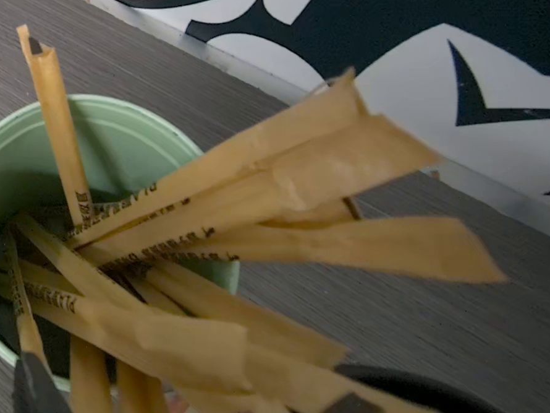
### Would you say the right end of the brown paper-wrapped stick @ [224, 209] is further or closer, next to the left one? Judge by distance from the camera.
Closer.

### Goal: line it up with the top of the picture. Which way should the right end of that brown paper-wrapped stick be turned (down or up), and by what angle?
Turn it 21° down.

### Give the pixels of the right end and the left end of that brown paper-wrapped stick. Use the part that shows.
[419, 134] and [84, 263]

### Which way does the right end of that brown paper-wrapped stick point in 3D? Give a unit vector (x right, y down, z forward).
(0.82, -0.38, -0.44)

